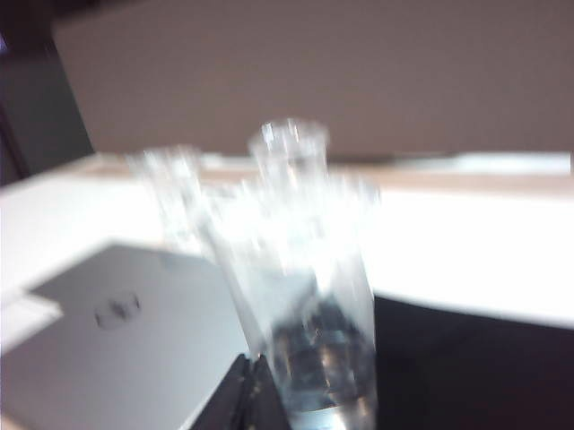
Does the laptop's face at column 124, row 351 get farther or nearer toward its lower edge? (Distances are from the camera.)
nearer
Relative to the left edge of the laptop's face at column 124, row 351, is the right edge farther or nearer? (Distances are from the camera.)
nearer
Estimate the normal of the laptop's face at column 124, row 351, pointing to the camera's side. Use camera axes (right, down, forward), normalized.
x=-0.17, y=-0.90, z=-0.40
